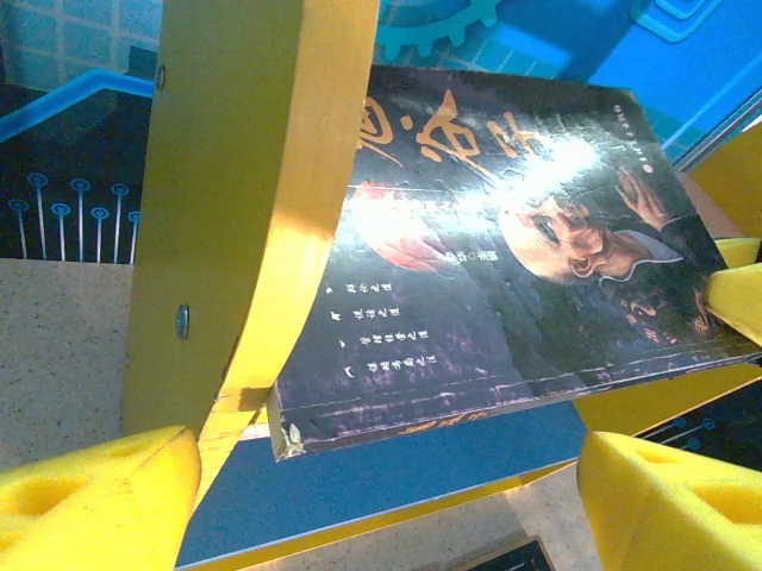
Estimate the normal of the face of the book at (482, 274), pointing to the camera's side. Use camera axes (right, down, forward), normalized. x=0.36, y=-0.43, z=-0.83
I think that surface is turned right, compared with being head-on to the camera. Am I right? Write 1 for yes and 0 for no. 1
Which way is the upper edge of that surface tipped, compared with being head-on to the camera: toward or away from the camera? away from the camera
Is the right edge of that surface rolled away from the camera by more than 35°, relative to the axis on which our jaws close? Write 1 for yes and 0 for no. 0
